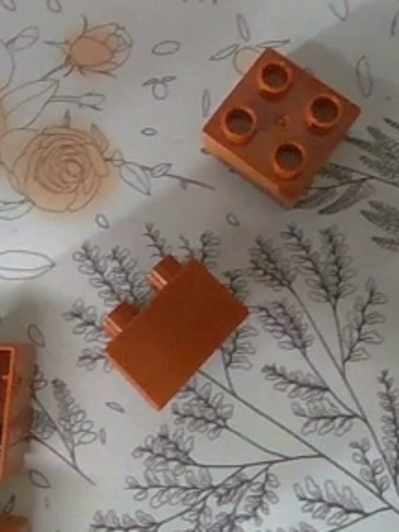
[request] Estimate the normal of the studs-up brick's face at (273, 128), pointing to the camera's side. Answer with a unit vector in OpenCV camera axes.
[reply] [-0.04, -0.08, -1.00]
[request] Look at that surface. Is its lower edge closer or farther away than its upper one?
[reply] closer
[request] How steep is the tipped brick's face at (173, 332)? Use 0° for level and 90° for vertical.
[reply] 1°
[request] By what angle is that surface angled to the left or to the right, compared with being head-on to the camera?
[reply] 3° to the left
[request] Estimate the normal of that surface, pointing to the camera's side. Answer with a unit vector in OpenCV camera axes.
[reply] [-0.02, -0.09, -1.00]
